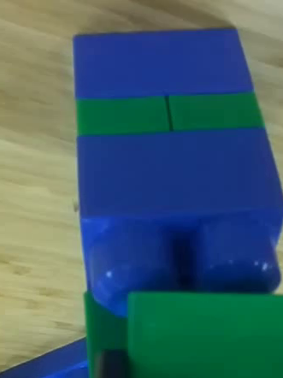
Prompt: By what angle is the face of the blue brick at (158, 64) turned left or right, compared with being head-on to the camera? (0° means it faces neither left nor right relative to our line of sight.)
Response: right by 1 deg

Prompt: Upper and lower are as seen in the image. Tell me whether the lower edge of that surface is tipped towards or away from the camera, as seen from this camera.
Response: towards the camera

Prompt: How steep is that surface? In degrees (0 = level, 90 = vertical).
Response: 90 deg

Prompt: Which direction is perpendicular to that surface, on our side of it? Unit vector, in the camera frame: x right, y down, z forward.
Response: (-0.01, -0.71, -0.70)

